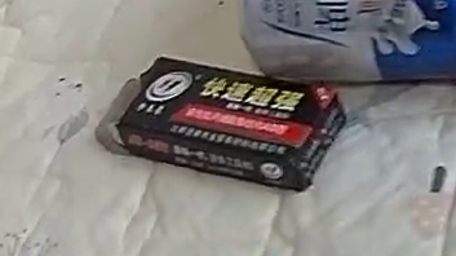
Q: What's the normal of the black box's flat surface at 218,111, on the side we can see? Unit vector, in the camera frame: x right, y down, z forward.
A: [-0.37, -0.69, -0.62]
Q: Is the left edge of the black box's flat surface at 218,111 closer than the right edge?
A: No
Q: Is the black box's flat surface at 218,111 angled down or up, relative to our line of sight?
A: Up
